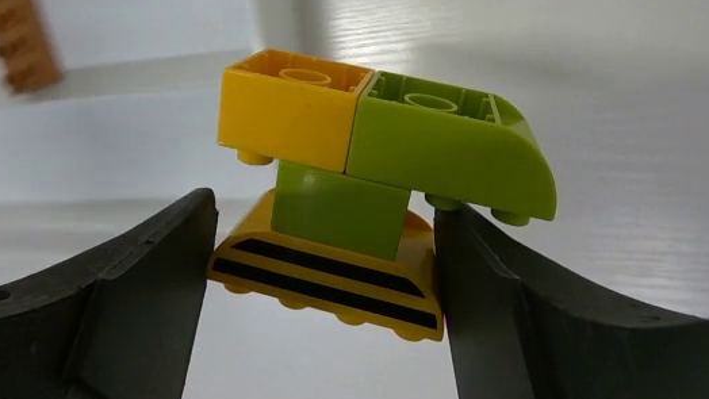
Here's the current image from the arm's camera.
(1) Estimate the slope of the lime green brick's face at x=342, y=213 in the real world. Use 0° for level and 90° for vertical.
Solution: 10 degrees
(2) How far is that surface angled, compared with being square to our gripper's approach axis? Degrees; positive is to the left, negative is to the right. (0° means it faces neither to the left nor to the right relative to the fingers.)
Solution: 9
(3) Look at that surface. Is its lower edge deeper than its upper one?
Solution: yes
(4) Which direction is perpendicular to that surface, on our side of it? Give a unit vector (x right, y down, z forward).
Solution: [-0.12, 0.36, -0.93]
